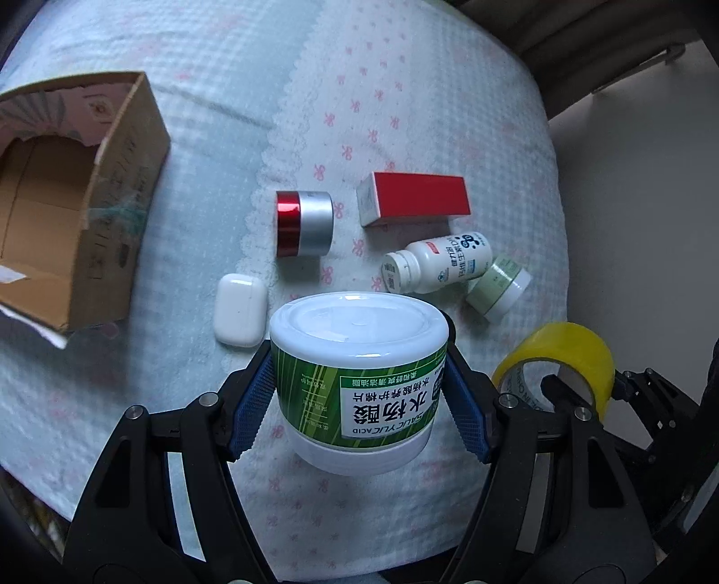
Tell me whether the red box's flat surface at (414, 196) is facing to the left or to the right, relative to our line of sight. right
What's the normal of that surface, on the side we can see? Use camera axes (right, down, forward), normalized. (0.35, 0.04, -0.94)
